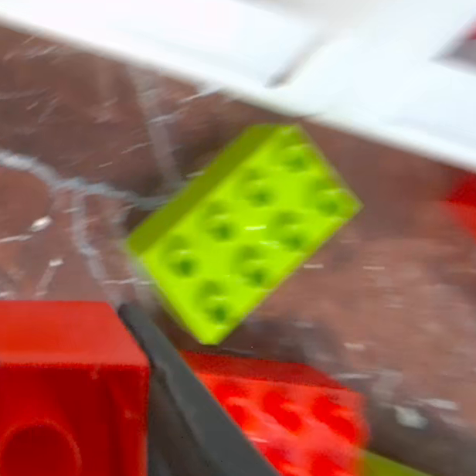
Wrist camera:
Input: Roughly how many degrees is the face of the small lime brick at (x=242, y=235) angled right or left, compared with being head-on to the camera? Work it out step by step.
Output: Normal (right, down, forward): [0.51, 0.15, -0.85]
Result: Right by 31°.
